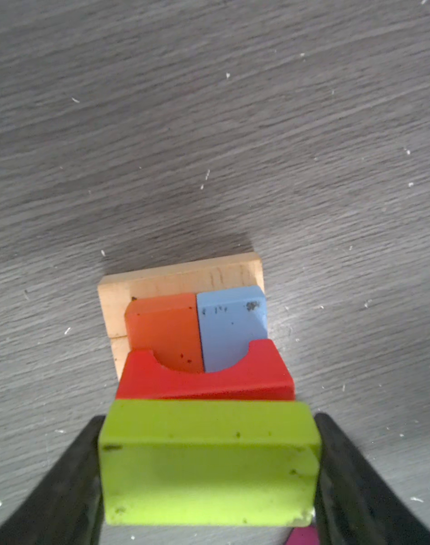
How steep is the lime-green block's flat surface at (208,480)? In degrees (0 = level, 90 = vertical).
4 degrees
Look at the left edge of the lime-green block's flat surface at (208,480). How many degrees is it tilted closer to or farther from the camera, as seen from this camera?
closer to the camera by 2 degrees
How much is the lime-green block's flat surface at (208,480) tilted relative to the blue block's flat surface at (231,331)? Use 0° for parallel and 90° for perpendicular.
6 degrees
